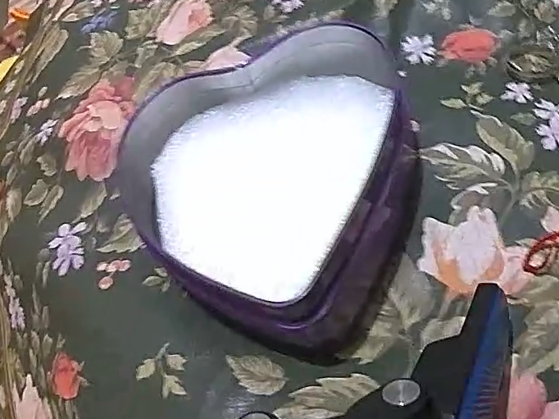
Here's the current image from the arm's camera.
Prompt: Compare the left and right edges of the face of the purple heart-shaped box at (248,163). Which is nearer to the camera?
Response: The right edge

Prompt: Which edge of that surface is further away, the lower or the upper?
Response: The upper edge

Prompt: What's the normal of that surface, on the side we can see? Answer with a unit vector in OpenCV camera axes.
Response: [-0.39, -0.51, -0.77]

